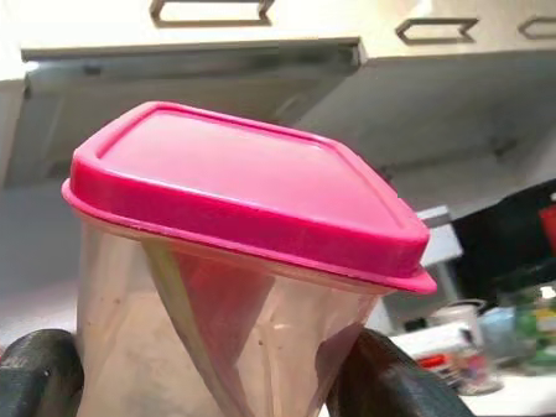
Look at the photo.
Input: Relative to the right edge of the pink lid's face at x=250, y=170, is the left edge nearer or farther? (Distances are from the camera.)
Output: Nearer.
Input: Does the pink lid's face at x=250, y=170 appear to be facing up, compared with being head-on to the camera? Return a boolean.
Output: True
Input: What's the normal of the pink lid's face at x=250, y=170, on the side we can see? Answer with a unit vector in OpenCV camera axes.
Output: x=0.27, y=-0.92, z=-0.28
